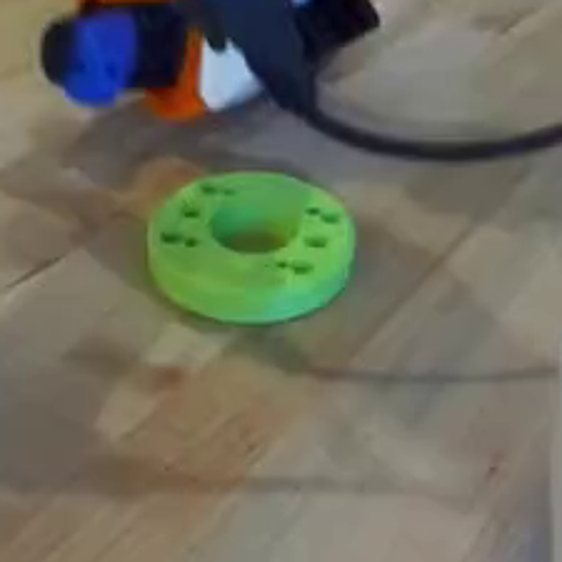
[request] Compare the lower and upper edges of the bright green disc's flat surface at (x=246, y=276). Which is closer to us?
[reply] Lower.
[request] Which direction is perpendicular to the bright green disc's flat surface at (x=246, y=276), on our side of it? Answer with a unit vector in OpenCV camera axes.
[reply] x=0.01, y=-0.74, z=-0.67
